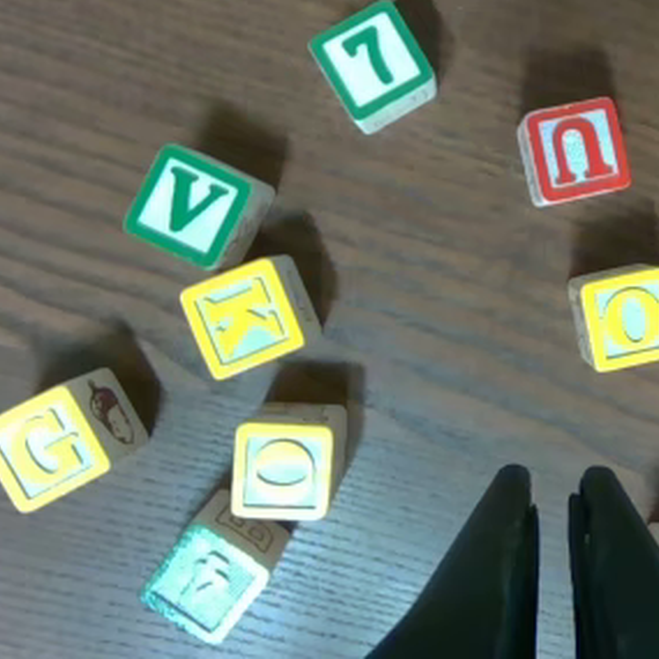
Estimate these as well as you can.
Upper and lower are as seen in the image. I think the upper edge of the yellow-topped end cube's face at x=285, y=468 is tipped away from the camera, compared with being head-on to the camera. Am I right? no
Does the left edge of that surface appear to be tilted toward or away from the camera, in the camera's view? away
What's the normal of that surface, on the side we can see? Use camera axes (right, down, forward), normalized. (-0.16, 0.11, -0.98)
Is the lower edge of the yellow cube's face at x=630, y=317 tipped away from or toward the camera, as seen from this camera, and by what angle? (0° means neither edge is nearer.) 6 degrees away
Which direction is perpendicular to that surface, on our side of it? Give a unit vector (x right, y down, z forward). (-0.15, 0.12, -0.98)
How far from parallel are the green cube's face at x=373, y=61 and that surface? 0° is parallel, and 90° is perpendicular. 1 degree
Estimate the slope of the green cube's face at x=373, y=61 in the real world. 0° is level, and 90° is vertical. 1 degree
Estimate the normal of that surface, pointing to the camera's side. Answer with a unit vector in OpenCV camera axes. (-0.17, 0.13, -0.98)
